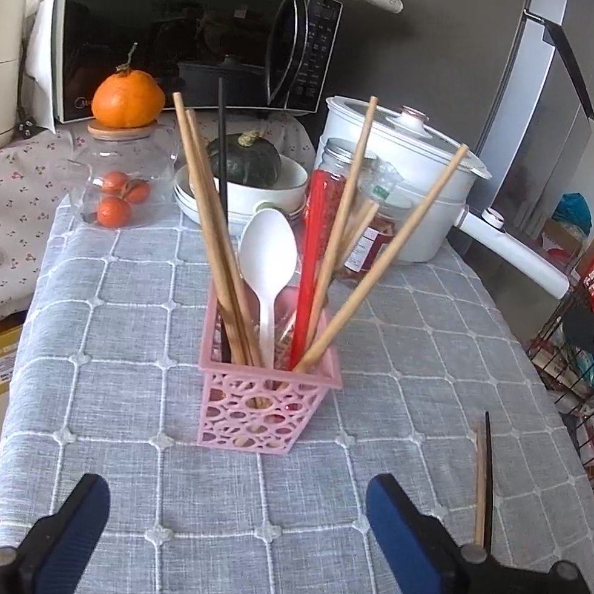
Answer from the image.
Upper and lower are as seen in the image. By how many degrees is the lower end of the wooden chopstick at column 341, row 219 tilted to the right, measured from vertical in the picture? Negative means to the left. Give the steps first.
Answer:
Ends: lower column 304, row 344; upper column 373, row 96
Result: -16
